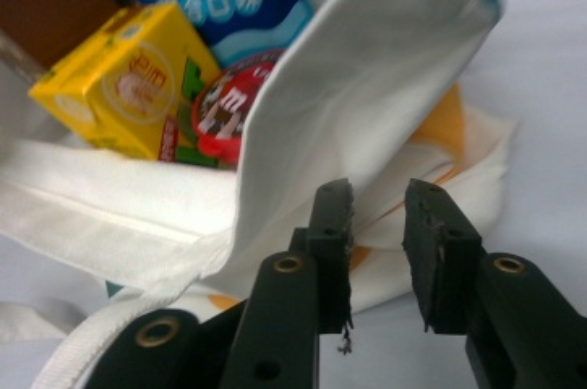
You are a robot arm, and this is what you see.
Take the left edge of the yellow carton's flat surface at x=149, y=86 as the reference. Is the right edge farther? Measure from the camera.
Yes
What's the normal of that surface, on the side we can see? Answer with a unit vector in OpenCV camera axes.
[0.79, 0.10, -0.60]
